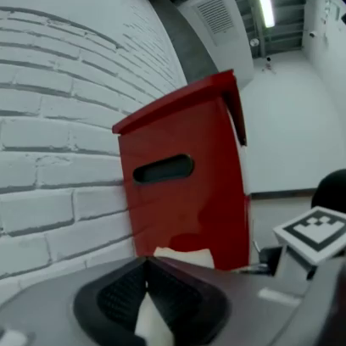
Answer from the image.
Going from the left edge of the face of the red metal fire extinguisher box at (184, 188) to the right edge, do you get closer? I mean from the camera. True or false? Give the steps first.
Normal (right, down, forward): [-0.46, 0.04, -0.88]
Result: True
